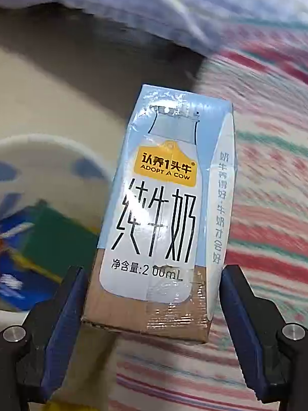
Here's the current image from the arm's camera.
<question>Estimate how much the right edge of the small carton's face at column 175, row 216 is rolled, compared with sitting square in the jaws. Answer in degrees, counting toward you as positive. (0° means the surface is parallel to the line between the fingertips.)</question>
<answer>-6</answer>
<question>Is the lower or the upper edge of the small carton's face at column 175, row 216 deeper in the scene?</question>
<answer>upper</answer>
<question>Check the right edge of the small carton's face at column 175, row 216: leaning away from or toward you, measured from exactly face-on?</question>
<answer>away</answer>
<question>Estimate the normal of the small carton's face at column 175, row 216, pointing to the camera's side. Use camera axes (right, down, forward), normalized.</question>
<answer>(0.12, -0.34, -0.93)</answer>
